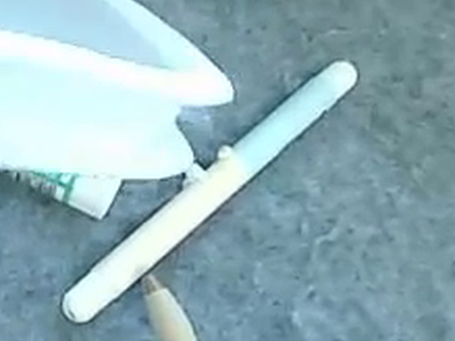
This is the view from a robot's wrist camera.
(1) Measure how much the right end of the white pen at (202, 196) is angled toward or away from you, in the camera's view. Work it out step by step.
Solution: Ends: right (351, 64); left (67, 316)
Axis, left to right (right, down, forward): (0.61, -0.57, 0.55)
Result: away by 33°
